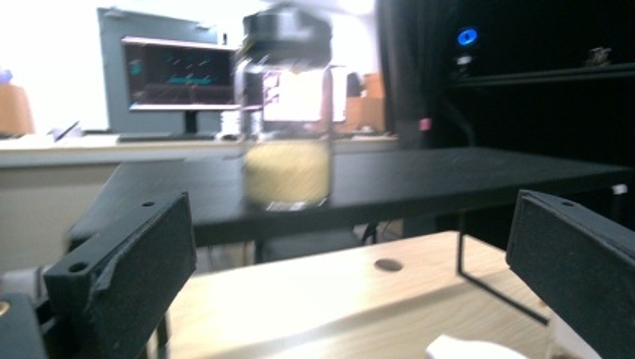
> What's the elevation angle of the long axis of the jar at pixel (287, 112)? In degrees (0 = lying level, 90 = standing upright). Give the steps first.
Ends: lower (286, 210); upper (287, 3)
Axis, upper to lower (right, down, forward): x=-0.02, y=0.97, z=0.23
Up: x=0.02, y=-0.98, z=-0.22
Result: 89 deg.
